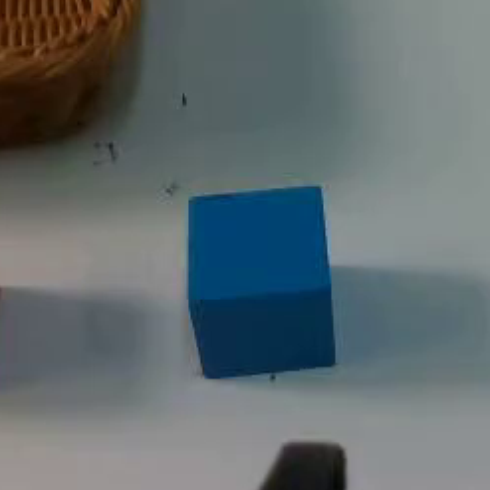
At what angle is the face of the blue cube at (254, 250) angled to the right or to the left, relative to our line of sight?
7 degrees to the left
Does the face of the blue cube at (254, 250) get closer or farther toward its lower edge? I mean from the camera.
closer
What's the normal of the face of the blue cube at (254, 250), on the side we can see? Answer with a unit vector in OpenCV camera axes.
x=-0.10, y=-0.62, z=-0.77
